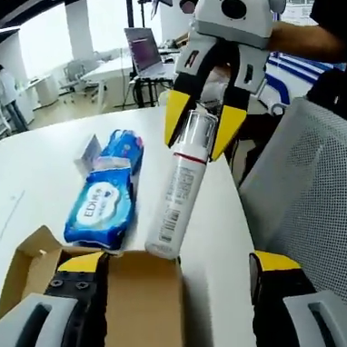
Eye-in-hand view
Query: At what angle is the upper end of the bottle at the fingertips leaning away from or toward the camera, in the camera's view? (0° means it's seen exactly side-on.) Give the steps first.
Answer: Ends: upper (x=205, y=112); lower (x=158, y=256)
Axis, lower to upper (right, down, forward): x=0.32, y=-0.94, z=0.09
Result: away by 4°
